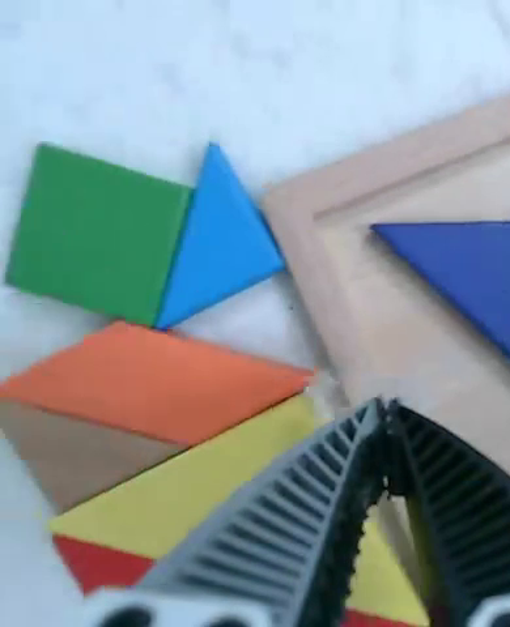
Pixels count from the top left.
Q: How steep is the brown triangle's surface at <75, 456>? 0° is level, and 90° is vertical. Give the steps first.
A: Normal (right, down, forward): x=-0.22, y=0.14, z=-0.97
Up: x=-0.19, y=0.02, z=-0.98
Result: 7°.
